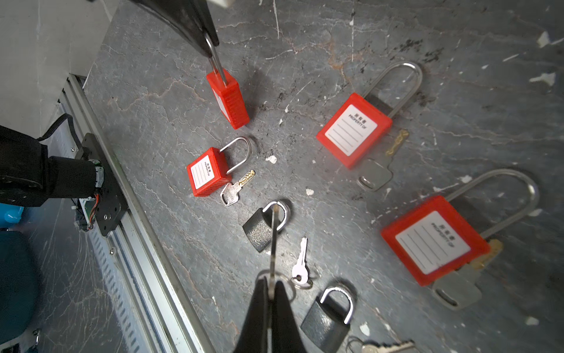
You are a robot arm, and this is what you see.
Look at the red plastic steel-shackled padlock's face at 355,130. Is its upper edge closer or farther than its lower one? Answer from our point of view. farther
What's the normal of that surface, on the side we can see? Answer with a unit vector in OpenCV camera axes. x=-0.40, y=-0.09, z=-0.91
